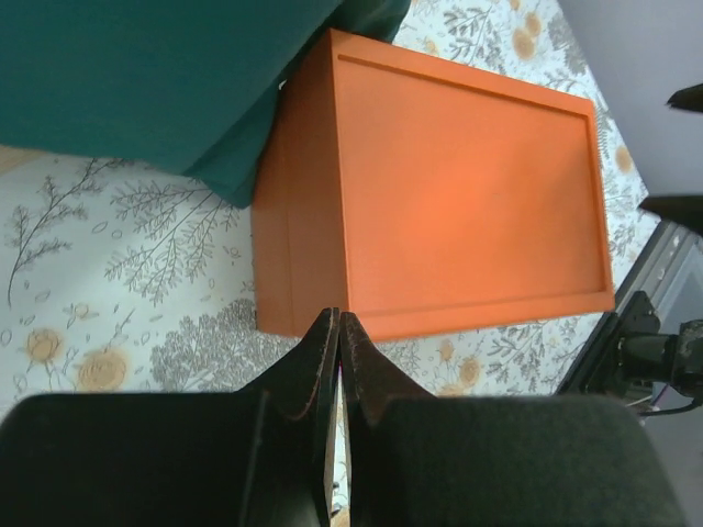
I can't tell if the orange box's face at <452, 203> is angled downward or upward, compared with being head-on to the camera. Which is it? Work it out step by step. Normal (right, down, forward): [0.51, -0.10, -0.86]
Result: up
